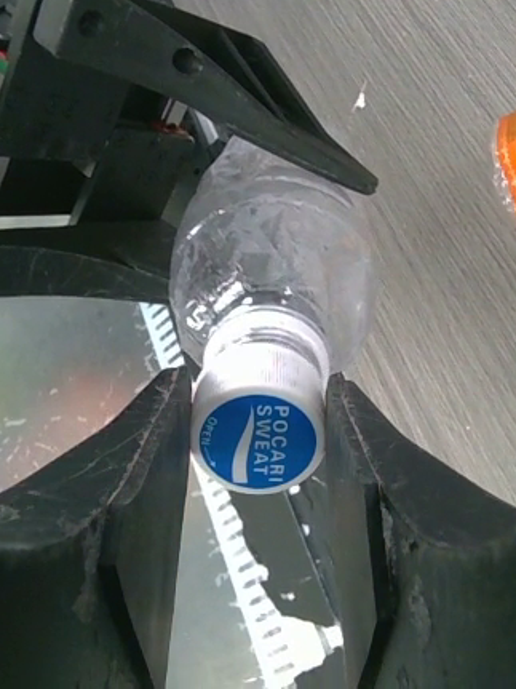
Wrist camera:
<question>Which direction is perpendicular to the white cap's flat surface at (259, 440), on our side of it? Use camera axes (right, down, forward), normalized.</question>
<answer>[0.00, 0.37, -0.93]</answer>
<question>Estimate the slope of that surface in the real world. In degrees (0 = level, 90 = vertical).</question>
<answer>47 degrees</answer>
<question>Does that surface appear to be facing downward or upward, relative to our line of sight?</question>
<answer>Down</answer>
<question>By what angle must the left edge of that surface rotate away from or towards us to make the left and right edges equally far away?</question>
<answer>0 degrees</answer>
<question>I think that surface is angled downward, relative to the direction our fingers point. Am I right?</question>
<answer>No</answer>
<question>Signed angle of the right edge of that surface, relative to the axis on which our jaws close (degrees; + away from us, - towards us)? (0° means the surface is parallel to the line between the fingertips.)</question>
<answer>1</answer>
